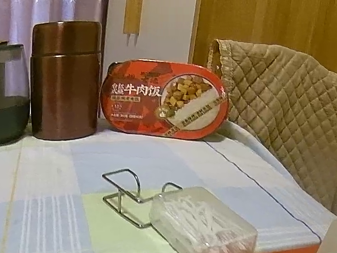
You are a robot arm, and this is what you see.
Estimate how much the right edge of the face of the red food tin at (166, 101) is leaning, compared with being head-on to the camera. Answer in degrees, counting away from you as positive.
-3

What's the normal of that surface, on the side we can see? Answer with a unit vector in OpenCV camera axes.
x=-0.05, y=-0.04, z=-1.00

